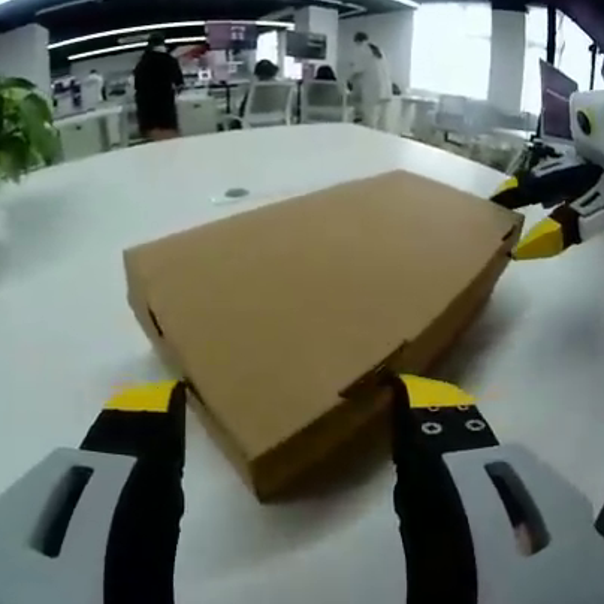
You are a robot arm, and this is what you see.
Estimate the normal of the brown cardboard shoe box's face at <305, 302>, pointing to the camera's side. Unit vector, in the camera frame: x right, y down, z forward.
x=0.06, y=-0.73, z=-0.68

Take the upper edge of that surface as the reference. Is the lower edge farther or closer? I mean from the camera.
closer

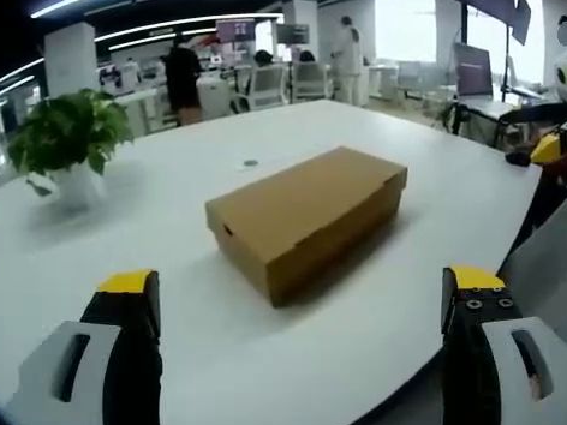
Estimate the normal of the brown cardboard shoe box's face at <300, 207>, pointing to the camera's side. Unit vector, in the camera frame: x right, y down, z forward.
x=-0.07, y=-0.79, z=-0.61

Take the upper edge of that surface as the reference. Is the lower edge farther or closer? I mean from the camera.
closer

